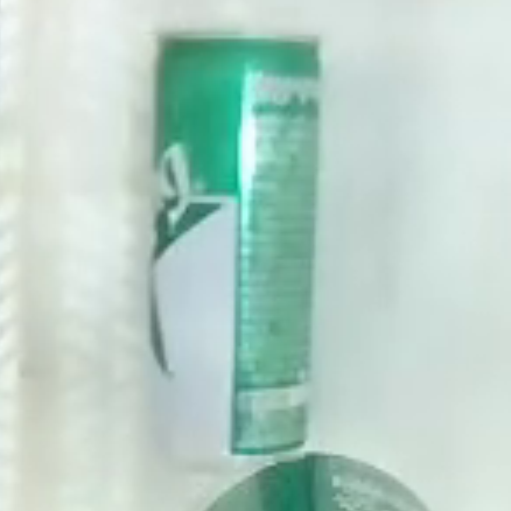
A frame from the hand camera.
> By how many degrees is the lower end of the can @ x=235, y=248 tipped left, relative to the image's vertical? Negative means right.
0
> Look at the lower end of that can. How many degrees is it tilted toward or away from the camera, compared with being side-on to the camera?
4° away from the camera
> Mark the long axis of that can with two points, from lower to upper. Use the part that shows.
x=236, y=460 and x=234, y=36
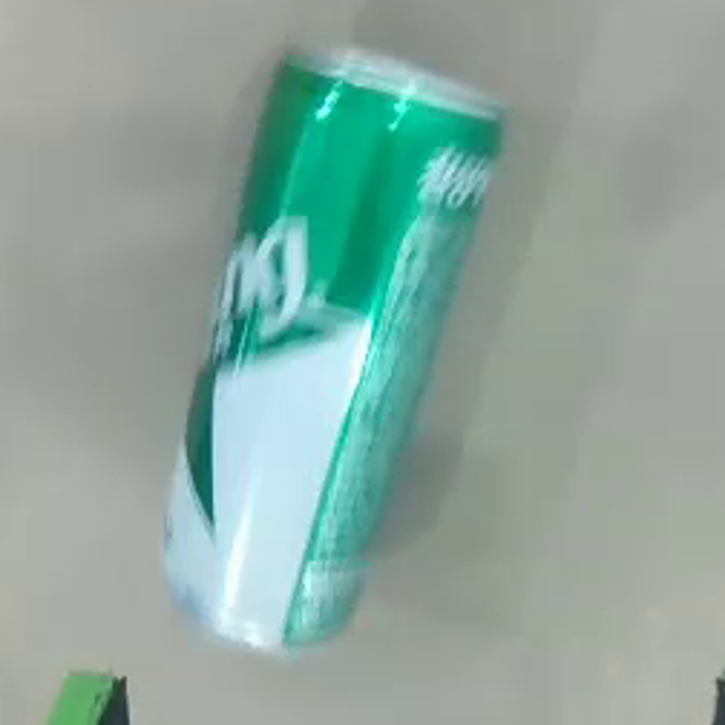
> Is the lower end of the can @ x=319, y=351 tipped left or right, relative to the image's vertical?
left
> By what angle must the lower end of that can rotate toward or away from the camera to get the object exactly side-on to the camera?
turn it 17° toward the camera
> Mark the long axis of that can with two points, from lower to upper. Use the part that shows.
x=248, y=645 and x=392, y=58
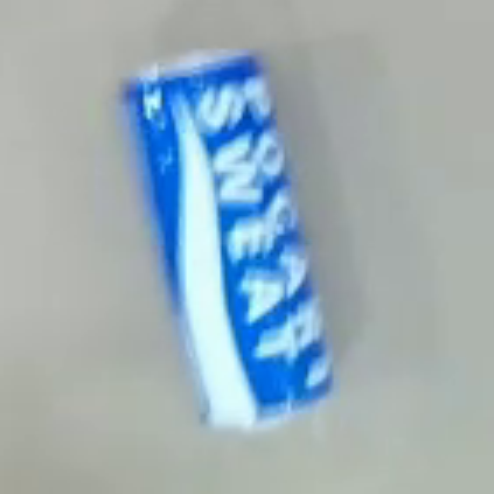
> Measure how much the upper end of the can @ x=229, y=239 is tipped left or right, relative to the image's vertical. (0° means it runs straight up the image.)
12° left
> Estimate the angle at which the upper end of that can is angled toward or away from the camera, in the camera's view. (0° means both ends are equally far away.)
6° toward the camera
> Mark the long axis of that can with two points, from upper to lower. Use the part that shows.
x=190, y=56 and x=269, y=423
